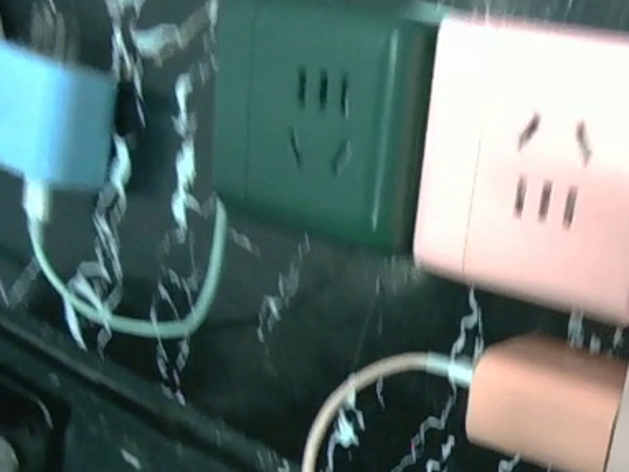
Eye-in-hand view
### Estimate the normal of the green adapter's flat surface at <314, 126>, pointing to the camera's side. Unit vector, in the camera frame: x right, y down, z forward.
[-0.64, 0.02, -0.77]

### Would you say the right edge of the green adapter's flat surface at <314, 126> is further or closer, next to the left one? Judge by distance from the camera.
closer

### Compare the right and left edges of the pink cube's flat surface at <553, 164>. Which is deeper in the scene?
left

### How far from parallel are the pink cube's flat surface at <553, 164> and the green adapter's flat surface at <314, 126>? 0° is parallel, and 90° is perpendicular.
5°

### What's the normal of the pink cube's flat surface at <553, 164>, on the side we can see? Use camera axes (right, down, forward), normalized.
[-0.64, 0.10, -0.77]

